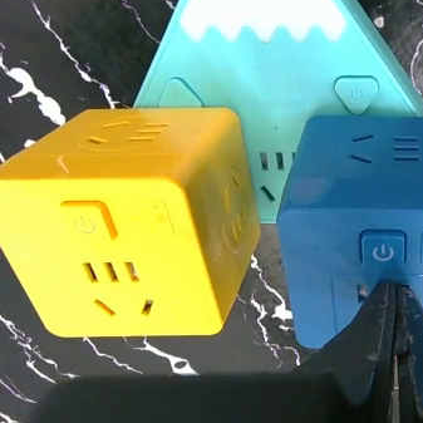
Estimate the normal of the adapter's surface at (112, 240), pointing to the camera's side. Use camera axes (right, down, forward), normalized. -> x=-0.28, y=0.52, z=-0.81
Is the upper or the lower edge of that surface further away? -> lower
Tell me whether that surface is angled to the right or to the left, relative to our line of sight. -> left
